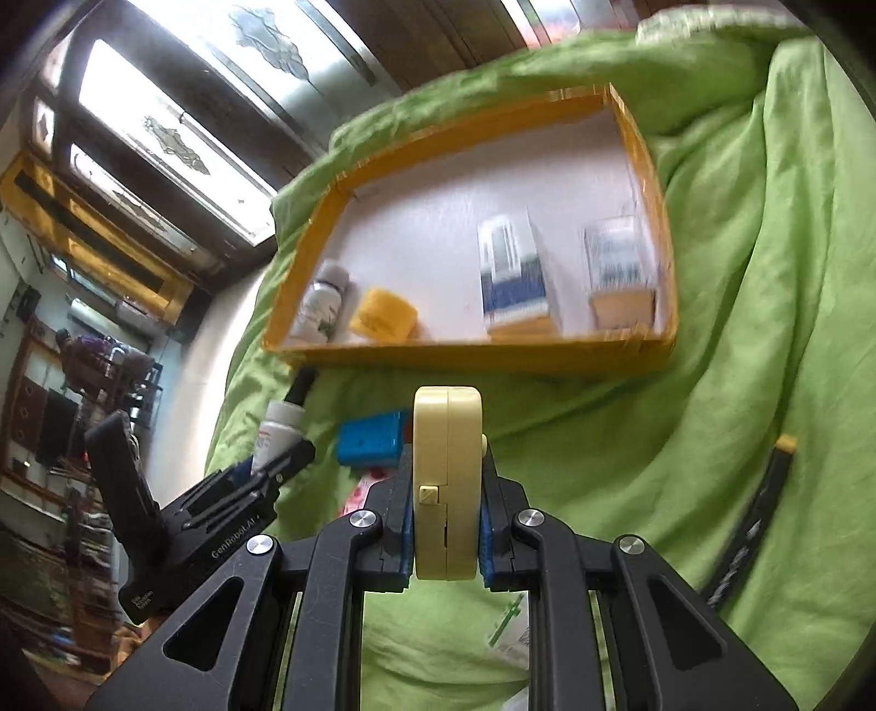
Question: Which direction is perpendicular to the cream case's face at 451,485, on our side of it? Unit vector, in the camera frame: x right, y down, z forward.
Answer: x=-0.01, y=-0.05, z=-1.00

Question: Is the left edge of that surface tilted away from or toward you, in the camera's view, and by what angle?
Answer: 2 deg toward me

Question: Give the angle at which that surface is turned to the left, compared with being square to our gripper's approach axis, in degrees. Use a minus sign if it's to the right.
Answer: 0

